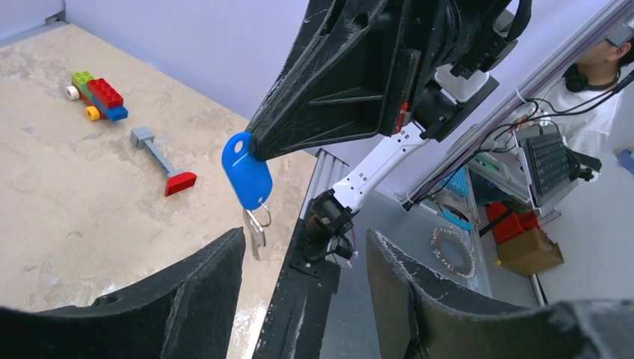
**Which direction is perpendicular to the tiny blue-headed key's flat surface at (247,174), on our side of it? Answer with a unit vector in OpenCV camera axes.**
(0.60, 0.37, -0.71)

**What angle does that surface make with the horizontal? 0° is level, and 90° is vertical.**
60 degrees.

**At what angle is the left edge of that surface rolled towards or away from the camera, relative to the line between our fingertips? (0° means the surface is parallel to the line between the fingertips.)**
37 degrees towards.

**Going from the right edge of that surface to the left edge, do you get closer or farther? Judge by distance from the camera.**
Closer.

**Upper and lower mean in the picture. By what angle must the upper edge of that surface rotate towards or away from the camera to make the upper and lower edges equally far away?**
Turn it 23 degrees away from the camera.

